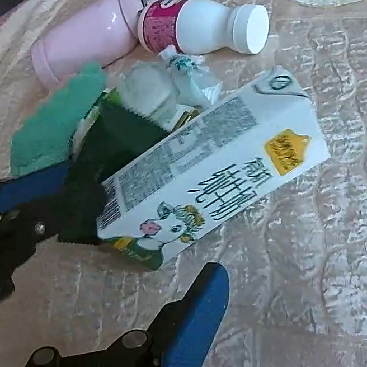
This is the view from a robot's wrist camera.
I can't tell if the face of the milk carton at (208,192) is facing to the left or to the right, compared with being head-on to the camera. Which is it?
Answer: right
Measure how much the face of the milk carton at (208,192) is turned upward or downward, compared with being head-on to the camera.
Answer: 42° down
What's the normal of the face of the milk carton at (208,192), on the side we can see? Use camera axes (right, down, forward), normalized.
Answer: (0.20, 0.63, -0.75)
